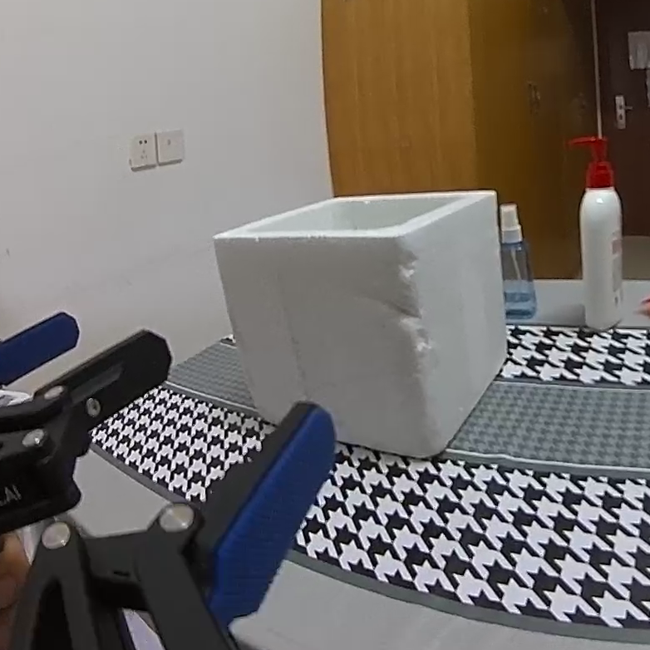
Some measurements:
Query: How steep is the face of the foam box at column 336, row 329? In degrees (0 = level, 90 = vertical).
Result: 90 degrees
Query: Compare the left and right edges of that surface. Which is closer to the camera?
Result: the right edge
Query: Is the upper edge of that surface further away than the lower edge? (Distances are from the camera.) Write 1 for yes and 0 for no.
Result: 0
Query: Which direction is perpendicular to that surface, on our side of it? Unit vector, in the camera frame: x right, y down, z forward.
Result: [-0.58, 0.38, -0.72]
